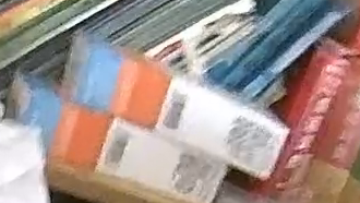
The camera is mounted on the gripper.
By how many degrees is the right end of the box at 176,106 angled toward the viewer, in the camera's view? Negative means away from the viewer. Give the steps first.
Ends: right 281,156; left 68,64
Axis, left to right (right, down, forward): [0.88, 0.33, 0.33]
Result: -20
